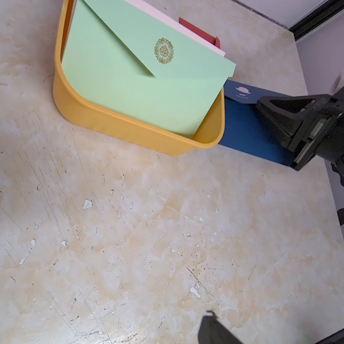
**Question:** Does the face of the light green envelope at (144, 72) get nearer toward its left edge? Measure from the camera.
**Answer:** Yep.

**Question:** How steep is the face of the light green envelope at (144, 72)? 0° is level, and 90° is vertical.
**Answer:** 53°.

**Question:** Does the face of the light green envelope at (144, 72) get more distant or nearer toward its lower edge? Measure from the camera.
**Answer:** More distant.

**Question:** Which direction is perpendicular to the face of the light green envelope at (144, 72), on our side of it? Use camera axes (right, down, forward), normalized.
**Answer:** (0.34, 0.55, -0.76)

